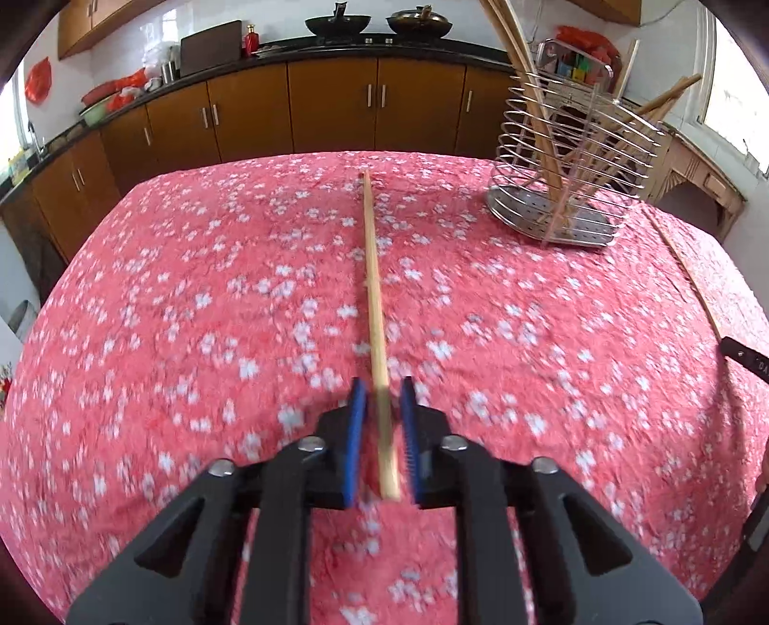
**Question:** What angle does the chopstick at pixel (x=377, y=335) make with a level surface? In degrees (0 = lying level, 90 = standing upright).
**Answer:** 2 degrees

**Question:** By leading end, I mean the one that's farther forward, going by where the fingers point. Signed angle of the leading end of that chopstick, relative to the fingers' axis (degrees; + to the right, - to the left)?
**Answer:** -5

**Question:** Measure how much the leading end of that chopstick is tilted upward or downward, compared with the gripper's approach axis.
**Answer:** 34 degrees upward

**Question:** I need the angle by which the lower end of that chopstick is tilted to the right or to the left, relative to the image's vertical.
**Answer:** 4 degrees to the right

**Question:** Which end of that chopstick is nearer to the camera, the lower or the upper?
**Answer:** The lower end

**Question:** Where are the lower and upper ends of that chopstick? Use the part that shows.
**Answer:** (x=390, y=500) and (x=365, y=170)

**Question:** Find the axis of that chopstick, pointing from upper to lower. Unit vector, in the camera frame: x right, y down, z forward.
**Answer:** x=0.08, y=0.76, z=-0.64

